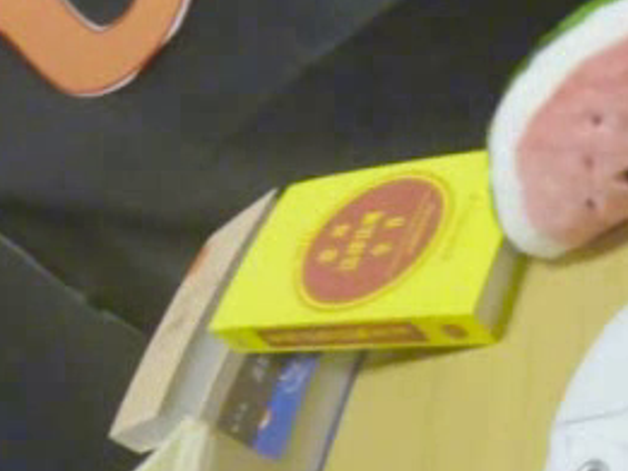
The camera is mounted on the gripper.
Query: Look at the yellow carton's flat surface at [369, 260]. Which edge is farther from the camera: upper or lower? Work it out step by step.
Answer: Normal (right, down, forward): x=-0.59, y=-0.60, z=-0.54
Result: The upper edge
